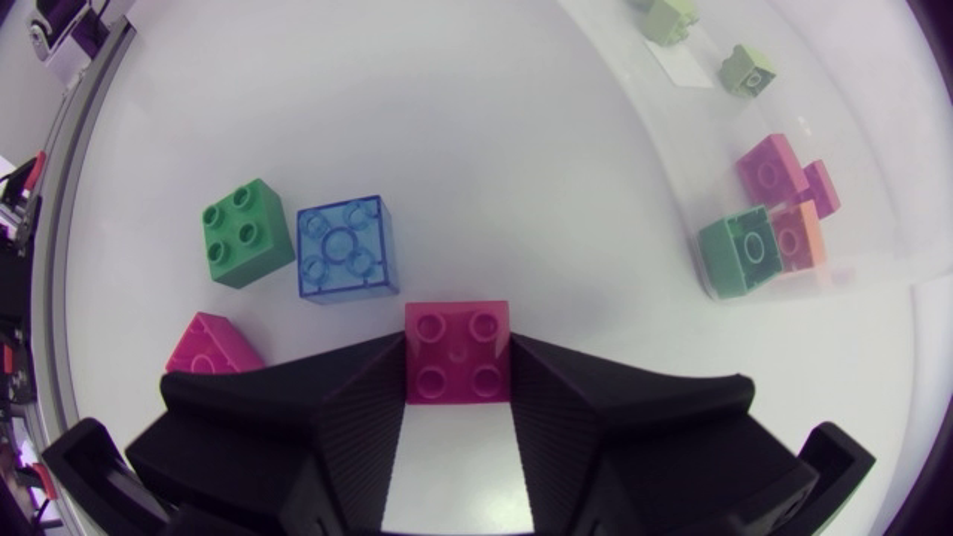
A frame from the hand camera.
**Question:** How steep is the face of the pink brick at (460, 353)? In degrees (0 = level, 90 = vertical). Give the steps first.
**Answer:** Normal (right, down, forward): (0.02, -0.10, -0.99)
Up: (0.05, -0.22, -0.98)
Result: 7 degrees

